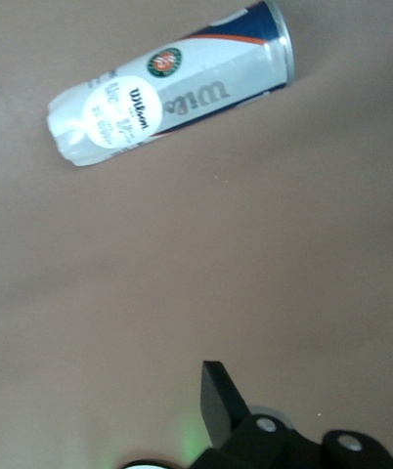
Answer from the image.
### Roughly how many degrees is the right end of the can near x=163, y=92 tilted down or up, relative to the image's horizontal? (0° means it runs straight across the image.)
up by 23 deg

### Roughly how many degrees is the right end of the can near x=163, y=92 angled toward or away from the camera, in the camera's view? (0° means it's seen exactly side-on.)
toward by 3 deg

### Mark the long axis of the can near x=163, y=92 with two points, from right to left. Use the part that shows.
x=289, y=38 and x=53, y=139

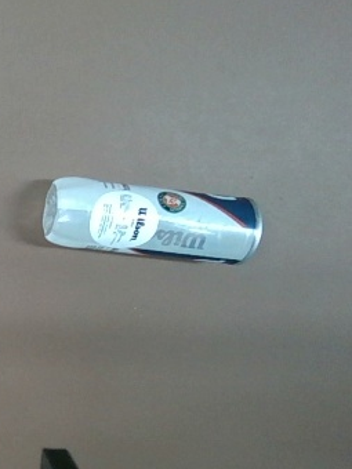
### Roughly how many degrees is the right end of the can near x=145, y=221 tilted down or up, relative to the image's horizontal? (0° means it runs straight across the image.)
down by 8 deg

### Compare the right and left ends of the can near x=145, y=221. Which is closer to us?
left

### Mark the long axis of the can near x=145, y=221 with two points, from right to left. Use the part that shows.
x=262, y=237 and x=43, y=208

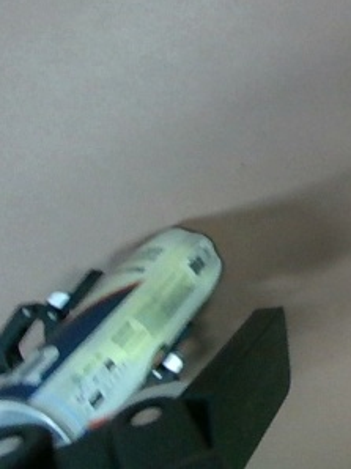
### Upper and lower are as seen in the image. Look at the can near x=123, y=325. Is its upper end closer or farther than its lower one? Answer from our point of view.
farther

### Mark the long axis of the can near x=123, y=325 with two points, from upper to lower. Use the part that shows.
x=202, y=234 and x=23, y=439

